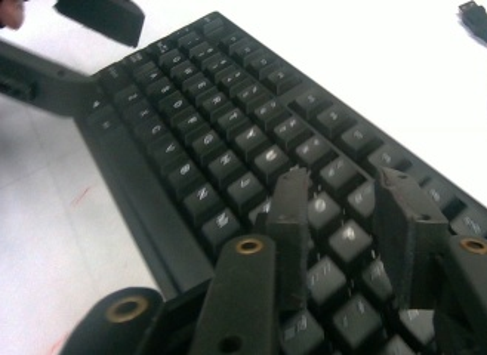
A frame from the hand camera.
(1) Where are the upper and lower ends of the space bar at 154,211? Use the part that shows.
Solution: 108,132 and 197,286
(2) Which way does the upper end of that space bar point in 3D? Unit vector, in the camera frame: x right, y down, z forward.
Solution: (-0.51, -0.61, 0.60)
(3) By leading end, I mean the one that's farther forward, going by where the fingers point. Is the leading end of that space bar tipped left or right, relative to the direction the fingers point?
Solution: left
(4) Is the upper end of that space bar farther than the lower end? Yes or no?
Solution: yes
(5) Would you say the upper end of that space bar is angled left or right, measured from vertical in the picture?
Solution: left
